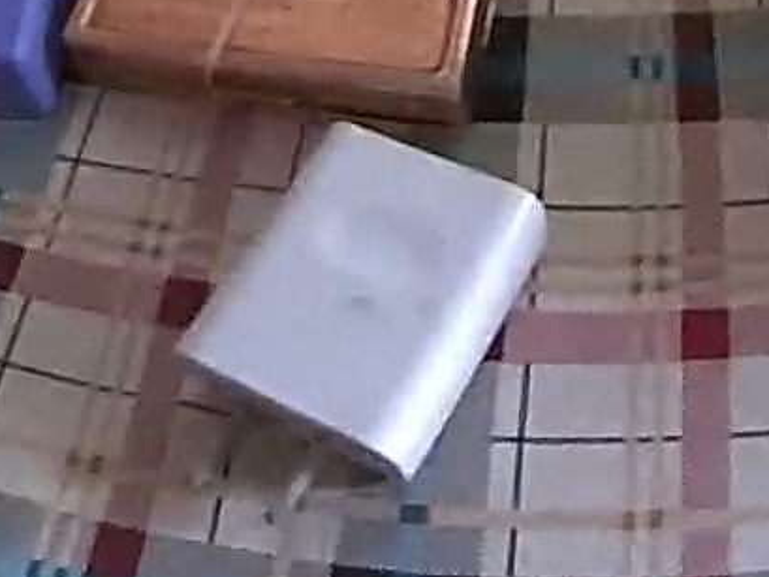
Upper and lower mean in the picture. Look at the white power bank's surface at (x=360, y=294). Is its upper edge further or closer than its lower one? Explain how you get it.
Normal (right, down, forward): (-0.10, -0.36, -0.93)
Result: Further
